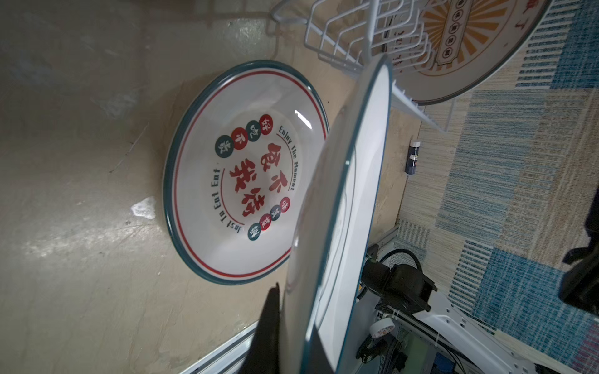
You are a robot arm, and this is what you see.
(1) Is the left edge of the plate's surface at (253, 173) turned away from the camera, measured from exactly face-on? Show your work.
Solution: Normal (right, down, forward): [0.75, 0.27, -0.60]
Result: No.
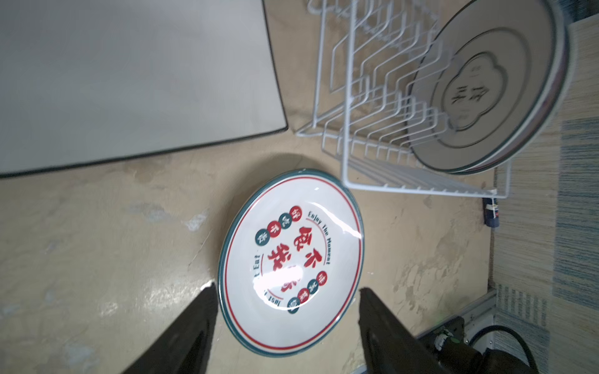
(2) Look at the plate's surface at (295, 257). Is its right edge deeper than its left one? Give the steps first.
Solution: Normal (right, down, forward): [0.54, 0.06, -0.84]
Result: Yes.
